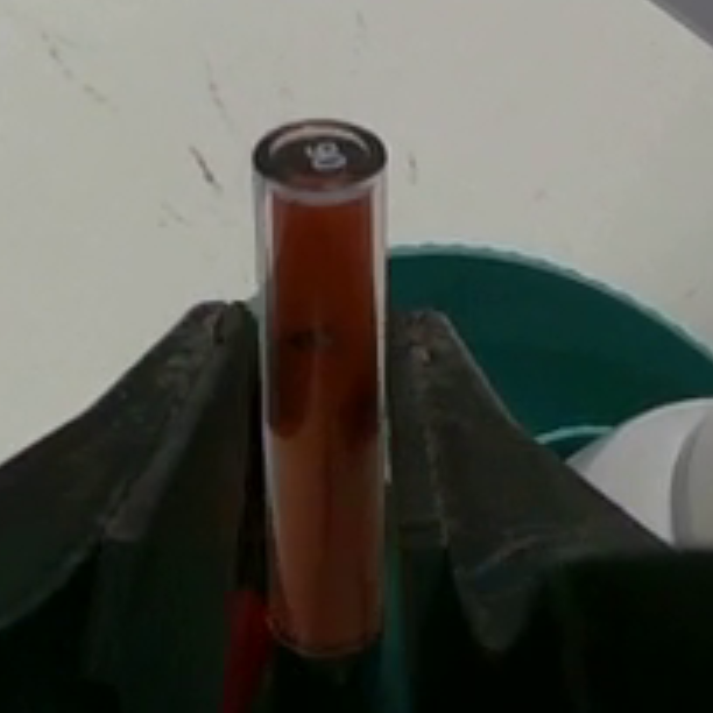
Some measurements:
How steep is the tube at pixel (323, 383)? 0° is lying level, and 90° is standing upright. 52°.
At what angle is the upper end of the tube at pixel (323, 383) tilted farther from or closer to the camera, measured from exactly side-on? 35° closer.
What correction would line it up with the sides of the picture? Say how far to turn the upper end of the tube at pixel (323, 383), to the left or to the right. Turn it 1° right.
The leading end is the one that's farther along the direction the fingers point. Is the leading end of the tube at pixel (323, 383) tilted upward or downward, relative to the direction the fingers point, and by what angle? 64° up.
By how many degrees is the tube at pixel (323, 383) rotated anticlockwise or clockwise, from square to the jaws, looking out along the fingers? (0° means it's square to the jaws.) 0°.
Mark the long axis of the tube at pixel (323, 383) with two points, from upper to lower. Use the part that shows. (320, 120) and (326, 658)
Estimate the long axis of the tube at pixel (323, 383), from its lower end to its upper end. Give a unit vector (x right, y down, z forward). (0.00, -0.85, -0.53)
